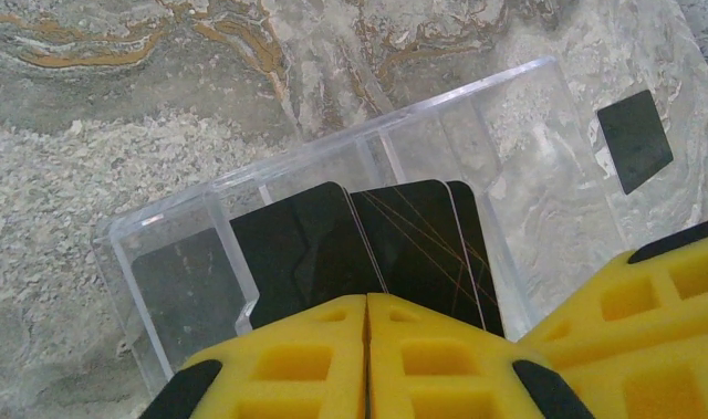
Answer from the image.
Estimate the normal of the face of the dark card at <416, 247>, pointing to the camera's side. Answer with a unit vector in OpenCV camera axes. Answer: x=-0.34, y=0.19, z=-0.92
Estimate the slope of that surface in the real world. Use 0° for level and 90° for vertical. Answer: 55 degrees
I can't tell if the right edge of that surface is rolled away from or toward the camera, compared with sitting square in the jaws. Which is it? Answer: toward
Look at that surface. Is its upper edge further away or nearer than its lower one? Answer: nearer
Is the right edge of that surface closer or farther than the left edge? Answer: closer
